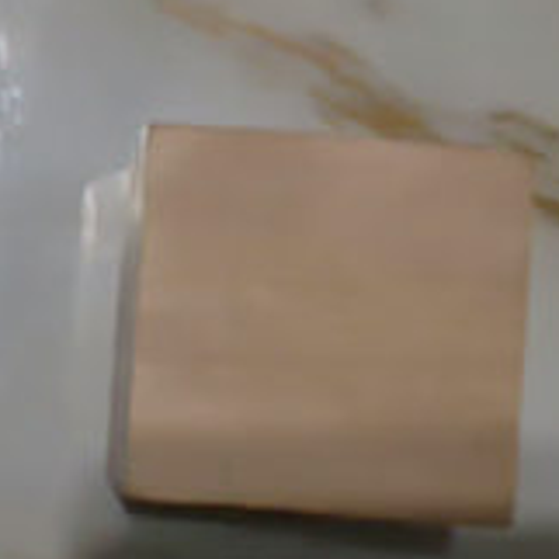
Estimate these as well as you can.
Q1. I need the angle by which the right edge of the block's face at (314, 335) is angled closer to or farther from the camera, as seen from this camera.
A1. farther by 14°

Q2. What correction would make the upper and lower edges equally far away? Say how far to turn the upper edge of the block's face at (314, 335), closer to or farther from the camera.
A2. 0°

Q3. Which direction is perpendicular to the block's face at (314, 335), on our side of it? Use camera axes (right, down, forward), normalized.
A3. x=0.22, y=-0.04, z=-0.97

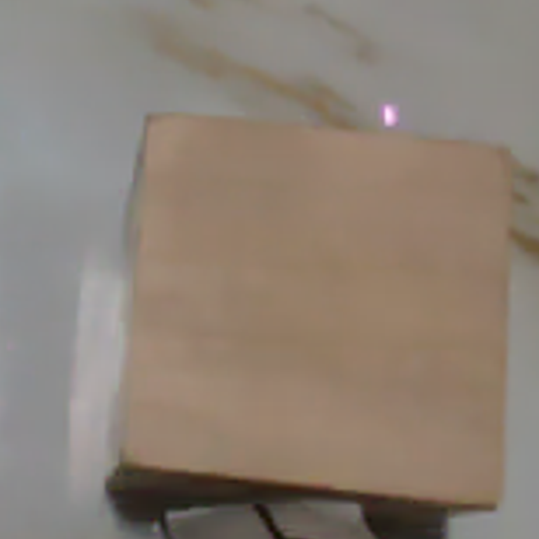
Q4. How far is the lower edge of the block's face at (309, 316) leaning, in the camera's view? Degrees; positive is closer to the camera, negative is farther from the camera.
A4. 8

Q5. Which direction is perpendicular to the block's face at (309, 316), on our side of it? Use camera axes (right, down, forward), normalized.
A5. x=0.21, y=-0.17, z=-0.96

